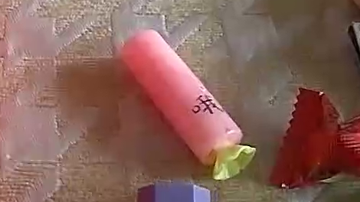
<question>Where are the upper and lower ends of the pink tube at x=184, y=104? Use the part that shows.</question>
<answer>x=129, y=36 and x=239, y=171</answer>
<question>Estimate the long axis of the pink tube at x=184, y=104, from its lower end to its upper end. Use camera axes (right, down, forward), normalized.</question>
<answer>(-0.56, -0.68, 0.47)</answer>
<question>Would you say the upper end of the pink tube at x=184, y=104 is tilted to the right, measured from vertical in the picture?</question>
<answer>No</answer>
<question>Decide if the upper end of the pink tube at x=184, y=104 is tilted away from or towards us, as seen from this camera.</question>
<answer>Away</answer>
